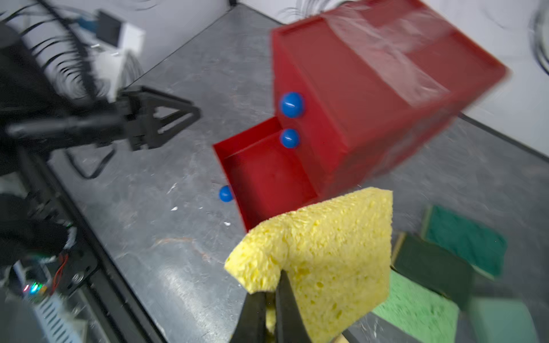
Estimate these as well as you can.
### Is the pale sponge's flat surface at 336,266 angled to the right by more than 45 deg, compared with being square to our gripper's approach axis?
No

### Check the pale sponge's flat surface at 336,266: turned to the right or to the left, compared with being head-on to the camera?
Right

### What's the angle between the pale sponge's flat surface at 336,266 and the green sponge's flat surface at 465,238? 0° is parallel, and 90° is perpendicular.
39 deg

